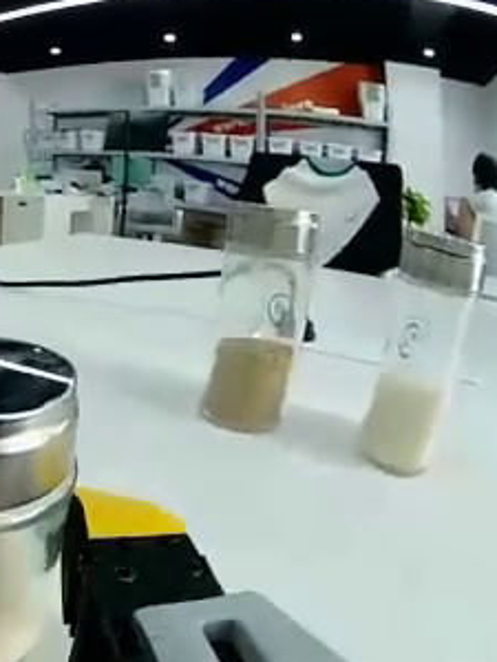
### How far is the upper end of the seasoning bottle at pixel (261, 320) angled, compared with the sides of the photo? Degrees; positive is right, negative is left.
9

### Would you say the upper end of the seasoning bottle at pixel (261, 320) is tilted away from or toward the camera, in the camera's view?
toward the camera

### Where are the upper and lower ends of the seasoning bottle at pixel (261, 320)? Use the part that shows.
(273, 207) and (238, 431)

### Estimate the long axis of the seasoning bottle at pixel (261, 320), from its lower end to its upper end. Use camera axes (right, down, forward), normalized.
(0.15, -0.96, -0.24)

